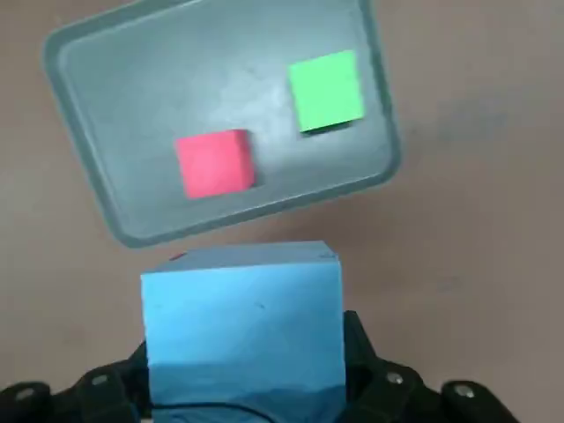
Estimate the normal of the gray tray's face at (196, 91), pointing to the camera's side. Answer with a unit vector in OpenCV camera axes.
(-0.04, 0.22, -0.97)
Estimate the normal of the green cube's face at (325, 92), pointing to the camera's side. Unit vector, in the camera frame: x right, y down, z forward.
(-0.04, 0.21, -0.98)
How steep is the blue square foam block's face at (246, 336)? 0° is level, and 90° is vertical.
13 degrees
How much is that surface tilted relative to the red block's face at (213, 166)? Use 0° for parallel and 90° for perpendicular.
13 degrees
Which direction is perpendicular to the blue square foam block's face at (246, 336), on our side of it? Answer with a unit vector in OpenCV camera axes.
(-0.01, -0.01, -1.00)
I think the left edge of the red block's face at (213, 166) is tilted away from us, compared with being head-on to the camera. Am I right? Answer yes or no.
yes
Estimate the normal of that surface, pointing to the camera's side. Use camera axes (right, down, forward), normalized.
(-0.07, 0.22, -0.97)
